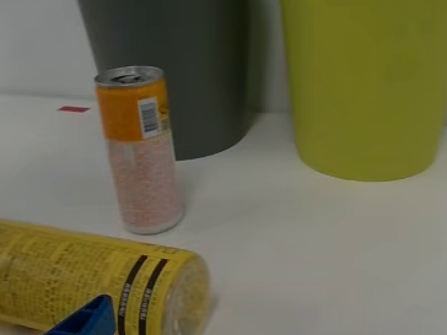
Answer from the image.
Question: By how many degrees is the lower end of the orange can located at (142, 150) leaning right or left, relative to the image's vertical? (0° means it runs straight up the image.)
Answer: right by 10°

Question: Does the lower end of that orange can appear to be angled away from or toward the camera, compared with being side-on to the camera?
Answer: away from the camera

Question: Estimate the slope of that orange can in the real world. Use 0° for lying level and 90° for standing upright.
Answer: 89°

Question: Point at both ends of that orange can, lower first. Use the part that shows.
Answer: (157, 232) and (127, 66)

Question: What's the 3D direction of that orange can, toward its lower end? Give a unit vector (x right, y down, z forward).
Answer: (0.08, 0.89, 0.46)

